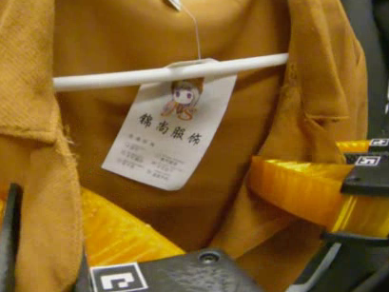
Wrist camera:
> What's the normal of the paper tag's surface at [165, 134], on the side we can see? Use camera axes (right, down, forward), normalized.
x=0.20, y=0.29, z=-0.93
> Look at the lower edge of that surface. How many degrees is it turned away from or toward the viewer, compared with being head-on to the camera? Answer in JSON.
{"direction": "away", "degrees": 15}
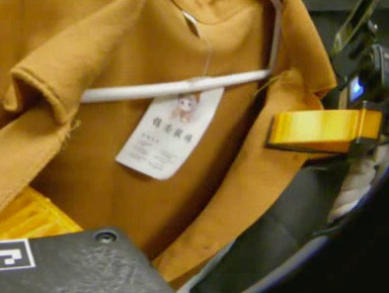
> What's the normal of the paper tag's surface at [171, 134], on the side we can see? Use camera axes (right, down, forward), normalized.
x=0.51, y=0.31, z=-0.80
